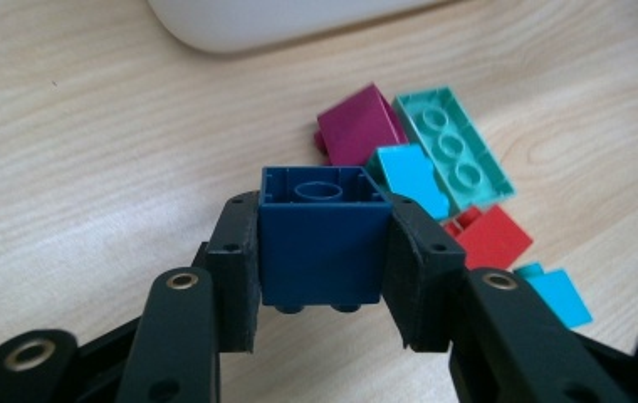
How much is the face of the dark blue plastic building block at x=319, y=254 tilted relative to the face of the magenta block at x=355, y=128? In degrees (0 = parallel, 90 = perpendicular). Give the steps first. Normal (right, down, forward): (0.12, 0.27, -0.95)
Other normal: (-0.48, -0.22, -0.85)
Result: 46 degrees
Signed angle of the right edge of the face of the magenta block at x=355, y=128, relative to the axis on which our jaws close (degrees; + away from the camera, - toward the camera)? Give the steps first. Normal (right, down, forward): (-0.48, -0.22, -0.85)
Line between the fingertips: (1.00, 0.00, 0.10)
Result: -34
